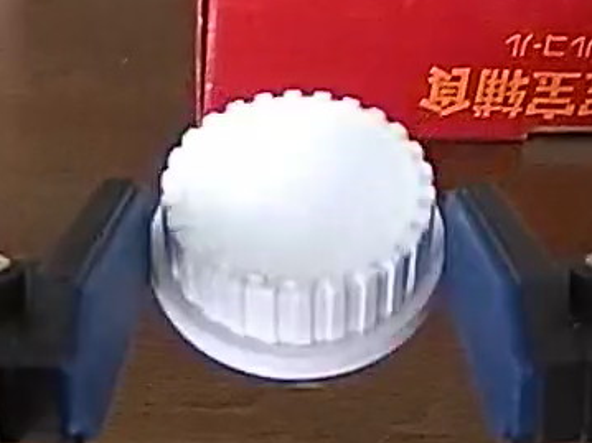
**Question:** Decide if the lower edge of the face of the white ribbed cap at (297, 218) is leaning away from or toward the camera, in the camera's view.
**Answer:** Toward.

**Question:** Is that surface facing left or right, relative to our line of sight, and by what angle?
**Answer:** Left by 3 deg.

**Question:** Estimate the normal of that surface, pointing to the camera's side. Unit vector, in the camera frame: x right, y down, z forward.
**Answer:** [-0.05, -0.57, -0.82]

